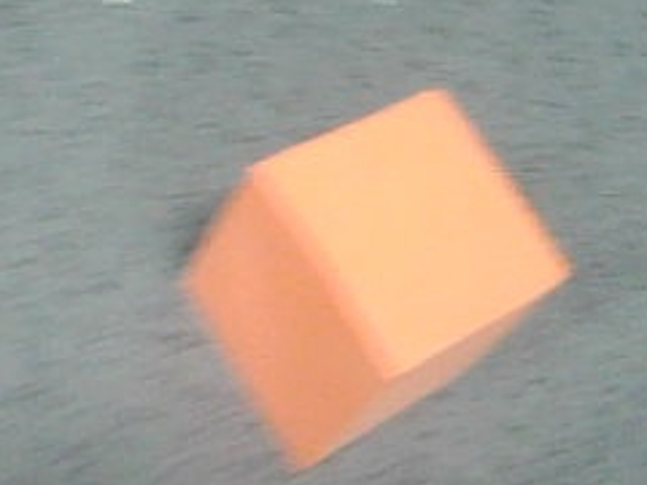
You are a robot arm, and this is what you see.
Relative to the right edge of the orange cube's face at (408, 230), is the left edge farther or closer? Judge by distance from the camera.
Closer
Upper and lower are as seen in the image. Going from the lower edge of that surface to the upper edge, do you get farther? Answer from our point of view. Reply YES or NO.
YES
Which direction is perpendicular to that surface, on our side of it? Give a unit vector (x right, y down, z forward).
[0.35, -0.47, -0.81]
